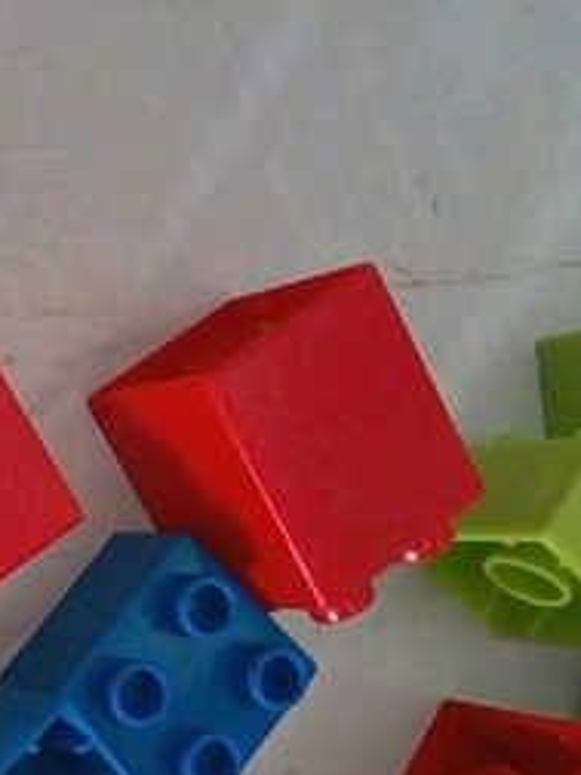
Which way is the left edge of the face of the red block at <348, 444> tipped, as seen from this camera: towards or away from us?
towards
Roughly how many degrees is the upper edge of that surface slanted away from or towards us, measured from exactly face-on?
3° away
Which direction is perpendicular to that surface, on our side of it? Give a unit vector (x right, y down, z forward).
(0.60, -0.08, -0.80)
